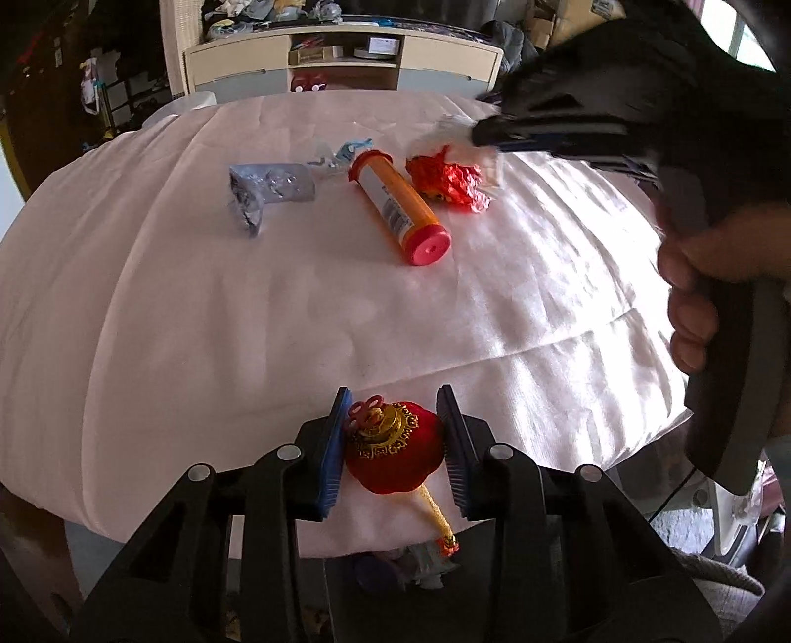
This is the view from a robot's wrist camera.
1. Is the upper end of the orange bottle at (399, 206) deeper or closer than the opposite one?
Deeper
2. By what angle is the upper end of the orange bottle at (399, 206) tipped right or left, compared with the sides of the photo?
35 degrees left
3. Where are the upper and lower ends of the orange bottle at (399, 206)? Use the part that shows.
(360, 154) and (436, 261)
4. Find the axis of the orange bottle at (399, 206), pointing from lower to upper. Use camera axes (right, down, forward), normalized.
(-0.42, -0.82, 0.39)
